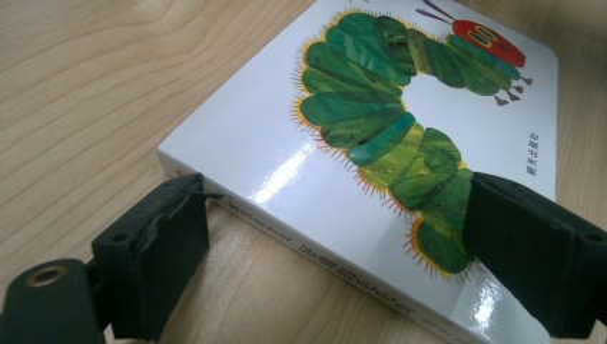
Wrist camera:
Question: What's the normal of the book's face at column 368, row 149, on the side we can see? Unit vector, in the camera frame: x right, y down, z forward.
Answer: (0.20, -0.49, -0.85)

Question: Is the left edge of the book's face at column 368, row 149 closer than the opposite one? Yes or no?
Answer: yes

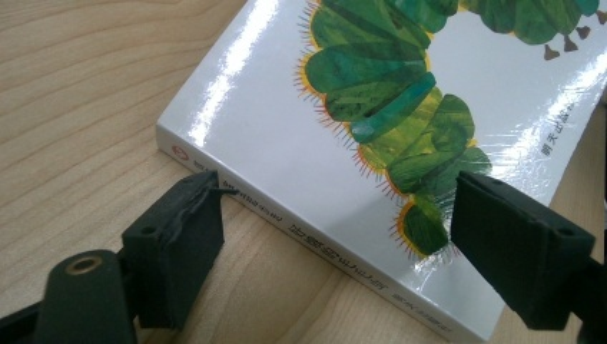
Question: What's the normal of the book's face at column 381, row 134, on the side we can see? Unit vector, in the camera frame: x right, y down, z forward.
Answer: (0.16, -0.21, -0.96)

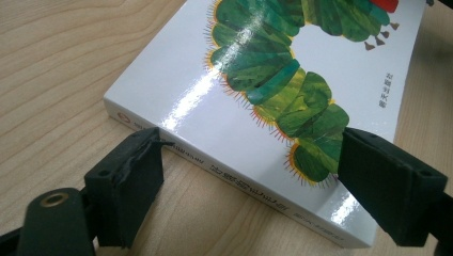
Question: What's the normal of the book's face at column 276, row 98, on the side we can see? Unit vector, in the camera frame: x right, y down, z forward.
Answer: (0.22, -0.35, -0.91)

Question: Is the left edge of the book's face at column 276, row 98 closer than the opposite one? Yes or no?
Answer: yes

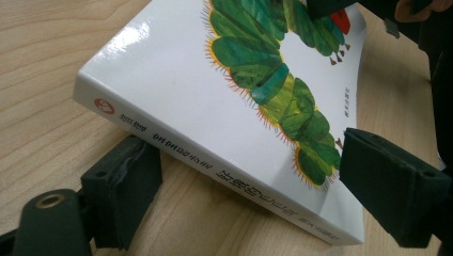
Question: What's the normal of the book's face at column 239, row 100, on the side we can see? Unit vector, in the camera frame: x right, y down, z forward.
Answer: (0.49, -0.33, -0.81)

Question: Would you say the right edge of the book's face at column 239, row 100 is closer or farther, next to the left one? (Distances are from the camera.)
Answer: farther

